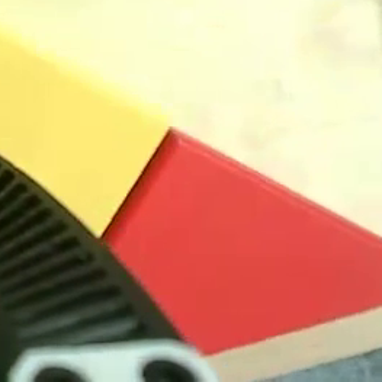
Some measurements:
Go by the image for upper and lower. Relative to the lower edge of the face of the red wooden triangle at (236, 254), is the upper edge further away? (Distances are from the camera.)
No.
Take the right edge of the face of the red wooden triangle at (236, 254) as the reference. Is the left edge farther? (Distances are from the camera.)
No.
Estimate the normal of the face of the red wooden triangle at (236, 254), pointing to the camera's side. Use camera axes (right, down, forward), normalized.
[0.37, 0.41, -0.83]
